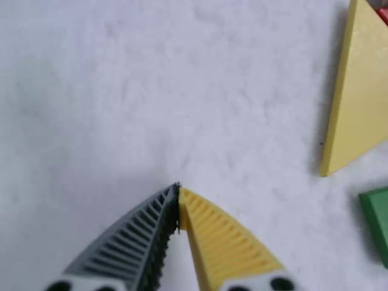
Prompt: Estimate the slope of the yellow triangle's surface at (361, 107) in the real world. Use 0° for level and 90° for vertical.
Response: 3°

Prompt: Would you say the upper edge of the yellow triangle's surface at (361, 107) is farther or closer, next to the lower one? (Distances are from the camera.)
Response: farther

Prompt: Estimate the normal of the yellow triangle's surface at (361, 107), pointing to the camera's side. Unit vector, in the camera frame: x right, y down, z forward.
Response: (-0.05, -0.13, -0.99)

